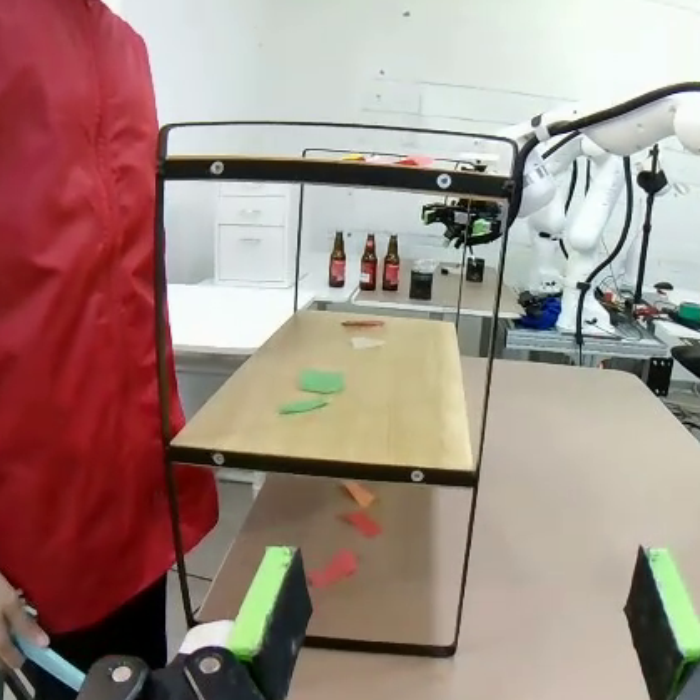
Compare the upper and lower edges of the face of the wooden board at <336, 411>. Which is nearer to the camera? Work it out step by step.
Normal (right, down, forward): x=0.05, y=-0.96, z=-0.29
Result: lower
